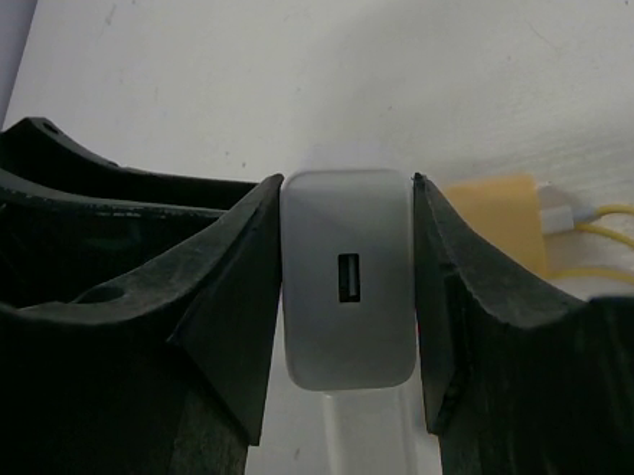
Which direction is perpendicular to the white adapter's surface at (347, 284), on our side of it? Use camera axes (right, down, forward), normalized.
x=-0.07, y=0.26, z=-0.96
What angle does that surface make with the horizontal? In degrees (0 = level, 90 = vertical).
47 degrees
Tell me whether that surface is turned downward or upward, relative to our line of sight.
down
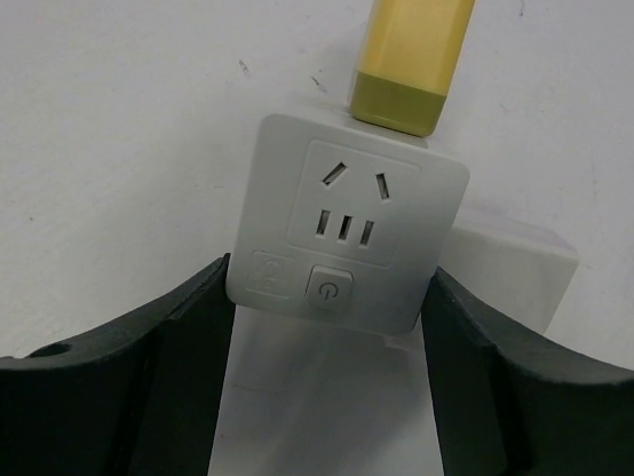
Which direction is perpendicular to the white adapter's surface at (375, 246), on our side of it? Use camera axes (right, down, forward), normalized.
x=0.00, y=0.31, z=-0.95
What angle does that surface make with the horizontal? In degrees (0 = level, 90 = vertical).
38 degrees
